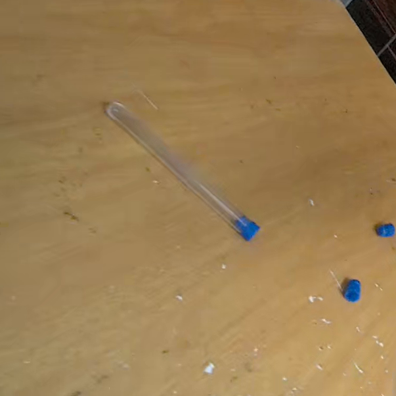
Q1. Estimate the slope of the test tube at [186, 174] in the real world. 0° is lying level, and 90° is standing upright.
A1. 1°

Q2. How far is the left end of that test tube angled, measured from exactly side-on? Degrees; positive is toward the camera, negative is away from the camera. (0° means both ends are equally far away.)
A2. -7

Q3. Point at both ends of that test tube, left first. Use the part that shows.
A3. [109, 103] and [253, 236]

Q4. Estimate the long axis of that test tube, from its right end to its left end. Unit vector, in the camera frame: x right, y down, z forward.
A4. x=-0.72, y=-0.69, z=0.07

